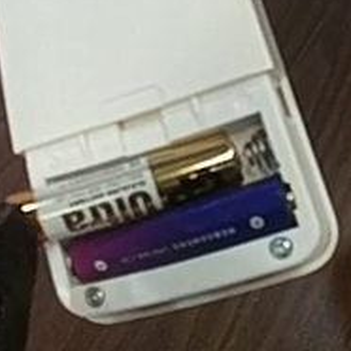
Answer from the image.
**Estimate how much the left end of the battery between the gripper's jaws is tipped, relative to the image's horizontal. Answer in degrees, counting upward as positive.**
-17

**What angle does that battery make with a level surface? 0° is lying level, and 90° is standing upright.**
3 degrees.

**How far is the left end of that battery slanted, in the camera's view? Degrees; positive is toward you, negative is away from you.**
-20

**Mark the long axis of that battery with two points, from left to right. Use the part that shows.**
69,265 and 292,197

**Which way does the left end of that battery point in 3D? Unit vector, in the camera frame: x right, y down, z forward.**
x=-0.90, y=0.31, z=0.31

